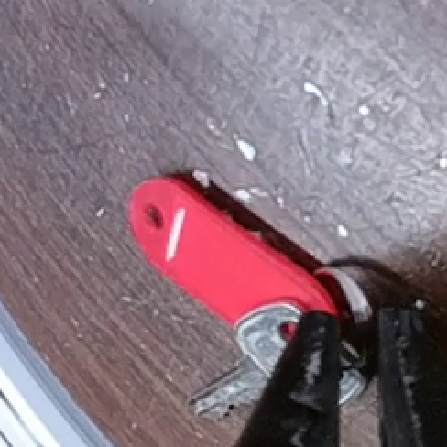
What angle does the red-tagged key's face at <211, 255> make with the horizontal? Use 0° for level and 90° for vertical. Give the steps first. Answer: Normal (right, down, forward): x=-0.64, y=0.39, z=-0.67
Up: x=-0.63, y=0.33, z=-0.71
Result: 4°
